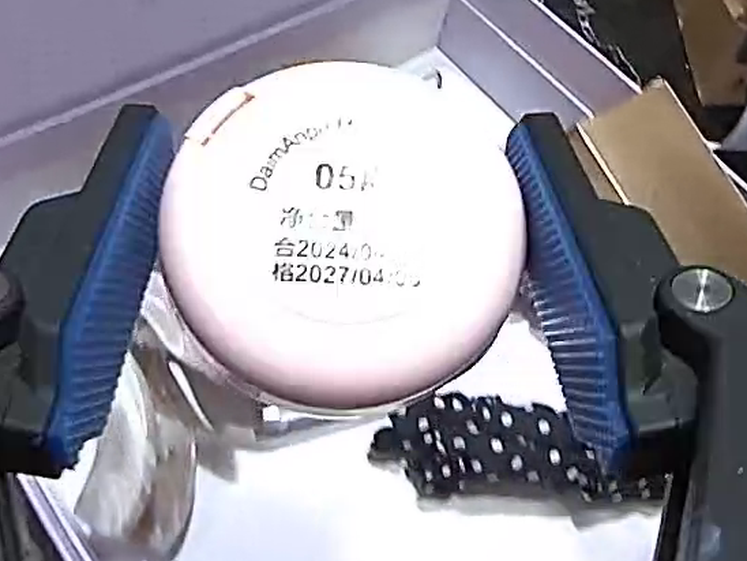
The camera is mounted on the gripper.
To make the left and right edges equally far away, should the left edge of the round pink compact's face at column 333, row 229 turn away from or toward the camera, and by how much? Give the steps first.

Normal (right, down, forward): (0.12, -0.25, -0.96)
Result: Turn it 5 degrees away from the camera.

